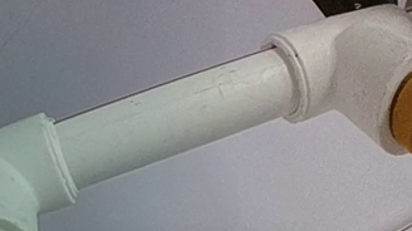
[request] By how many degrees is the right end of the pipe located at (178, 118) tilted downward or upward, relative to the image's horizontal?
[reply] 20° up
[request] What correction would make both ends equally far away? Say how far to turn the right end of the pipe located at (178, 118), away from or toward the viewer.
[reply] turn it 12° toward the viewer
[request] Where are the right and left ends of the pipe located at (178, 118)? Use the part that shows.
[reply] (291, 76) and (66, 160)
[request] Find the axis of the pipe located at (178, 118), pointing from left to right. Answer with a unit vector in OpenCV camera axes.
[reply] x=0.91, y=-0.34, z=0.25
